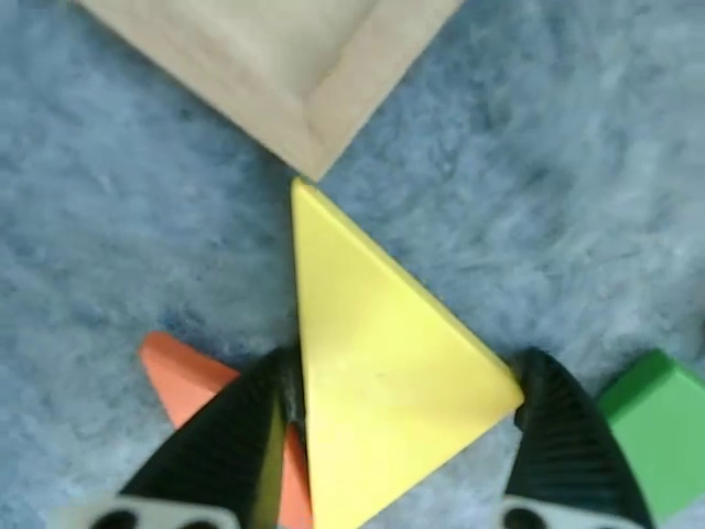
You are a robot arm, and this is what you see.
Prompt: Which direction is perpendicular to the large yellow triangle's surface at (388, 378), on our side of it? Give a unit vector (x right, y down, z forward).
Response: [-0.07, 0.42, -0.91]

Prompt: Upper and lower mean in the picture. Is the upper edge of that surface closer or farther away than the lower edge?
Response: closer

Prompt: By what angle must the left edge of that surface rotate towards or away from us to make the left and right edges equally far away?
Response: 0°

